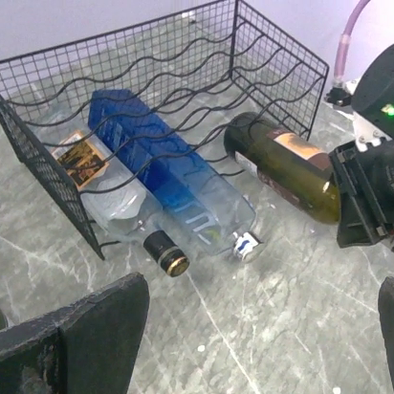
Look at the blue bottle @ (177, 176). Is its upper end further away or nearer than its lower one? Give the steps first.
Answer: Ends: upper (99, 88); lower (247, 254)
Axis, lower to upper (right, down, forward): [-0.60, -0.68, 0.42]
Result: further away
